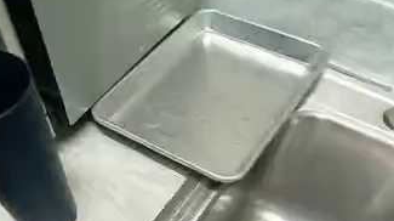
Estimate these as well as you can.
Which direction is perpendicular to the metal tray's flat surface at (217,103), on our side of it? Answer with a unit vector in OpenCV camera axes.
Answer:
(0.08, -0.81, -0.59)
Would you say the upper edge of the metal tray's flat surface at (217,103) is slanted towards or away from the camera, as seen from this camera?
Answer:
Away from the camera
